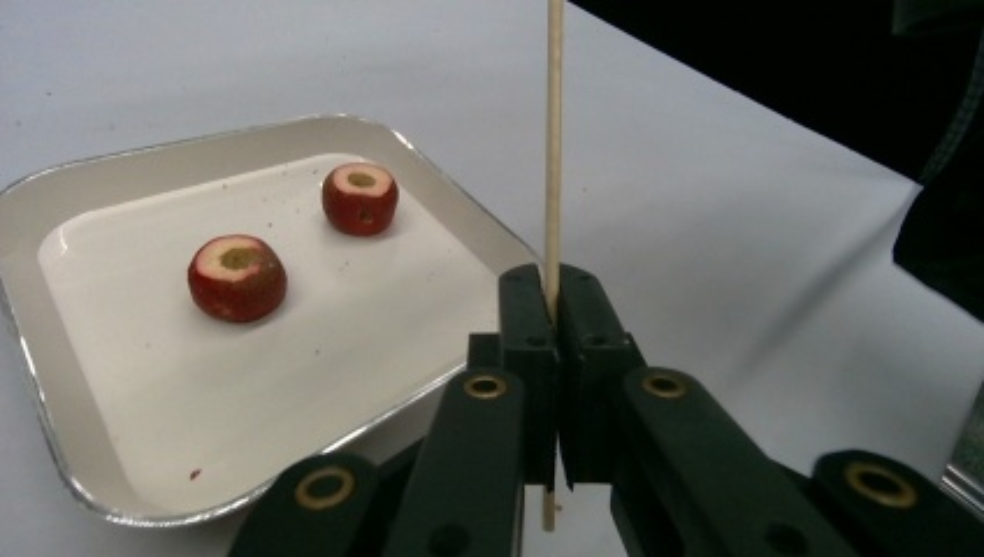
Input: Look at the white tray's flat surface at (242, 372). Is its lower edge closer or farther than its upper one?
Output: closer
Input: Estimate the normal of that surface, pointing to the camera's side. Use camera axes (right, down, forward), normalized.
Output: [0.19, -0.69, -0.70]
